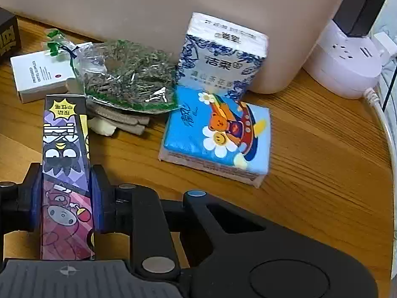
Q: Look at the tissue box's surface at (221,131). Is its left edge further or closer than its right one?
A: closer
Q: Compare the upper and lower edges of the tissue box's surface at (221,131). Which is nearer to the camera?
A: lower
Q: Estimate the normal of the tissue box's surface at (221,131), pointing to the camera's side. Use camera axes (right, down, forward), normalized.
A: x=0.27, y=-0.45, z=-0.85
